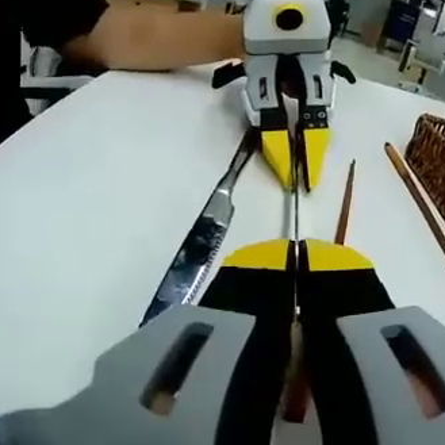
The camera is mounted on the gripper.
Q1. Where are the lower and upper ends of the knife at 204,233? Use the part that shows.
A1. 156,333 and 255,131

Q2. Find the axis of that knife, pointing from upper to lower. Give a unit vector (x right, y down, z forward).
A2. x=-0.31, y=0.68, z=-0.66

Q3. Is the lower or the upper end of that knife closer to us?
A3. lower

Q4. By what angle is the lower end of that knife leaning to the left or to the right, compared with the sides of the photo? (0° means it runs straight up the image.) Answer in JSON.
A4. {"direction": "left", "degrees": 26}

